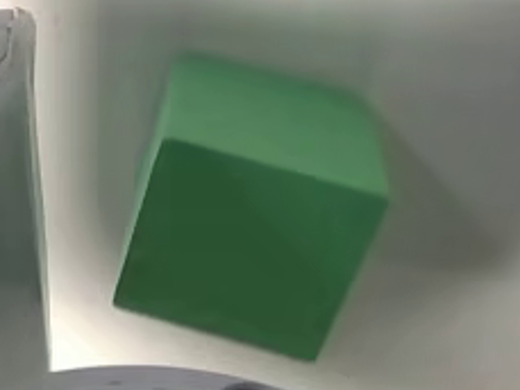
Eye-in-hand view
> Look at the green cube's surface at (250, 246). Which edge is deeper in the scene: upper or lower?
lower
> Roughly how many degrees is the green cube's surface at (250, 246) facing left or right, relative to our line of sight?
0°
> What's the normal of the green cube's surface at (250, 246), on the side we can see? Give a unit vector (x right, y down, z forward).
[0.02, 0.52, -0.85]
